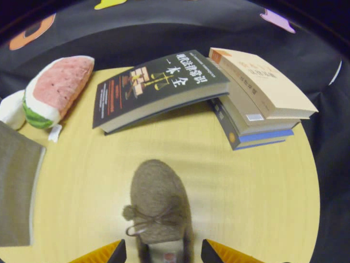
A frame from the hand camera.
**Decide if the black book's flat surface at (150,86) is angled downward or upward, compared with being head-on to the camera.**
up

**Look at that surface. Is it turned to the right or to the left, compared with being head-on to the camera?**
left

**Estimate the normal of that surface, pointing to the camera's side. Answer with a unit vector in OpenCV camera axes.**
x=-0.27, y=-0.46, z=-0.85

